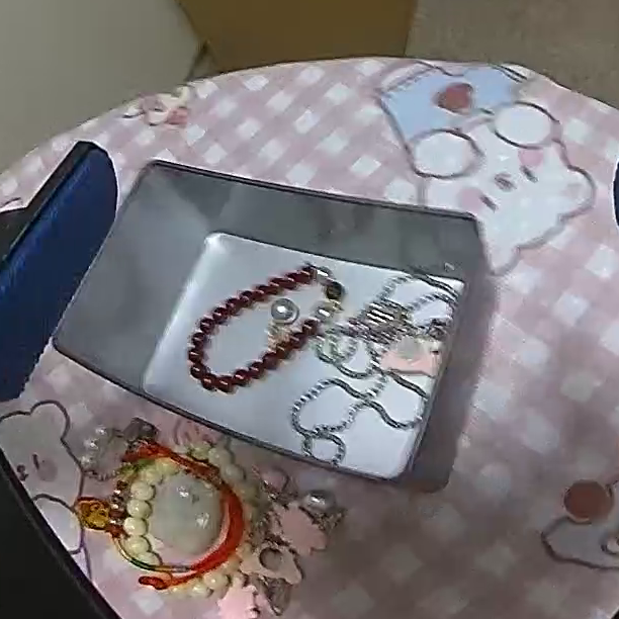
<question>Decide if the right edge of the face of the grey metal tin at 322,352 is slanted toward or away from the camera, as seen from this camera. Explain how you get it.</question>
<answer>Normal (right, down, forward): [-0.32, -0.32, -0.89]
Result: Toward the camera.</answer>
